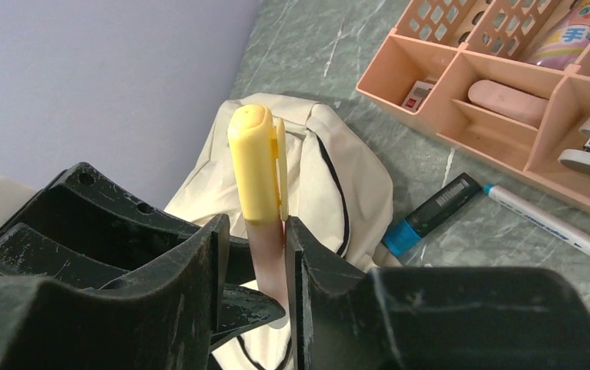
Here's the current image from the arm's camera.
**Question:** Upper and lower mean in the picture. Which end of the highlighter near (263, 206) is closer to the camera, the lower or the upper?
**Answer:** upper

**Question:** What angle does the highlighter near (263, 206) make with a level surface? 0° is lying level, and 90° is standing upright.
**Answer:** 39°

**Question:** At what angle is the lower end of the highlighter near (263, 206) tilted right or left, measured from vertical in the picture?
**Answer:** 7° right

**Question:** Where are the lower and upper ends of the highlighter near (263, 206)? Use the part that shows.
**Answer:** (276, 312) and (250, 104)

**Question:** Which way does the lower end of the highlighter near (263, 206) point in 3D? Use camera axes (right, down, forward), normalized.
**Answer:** (0.04, 0.82, 0.57)

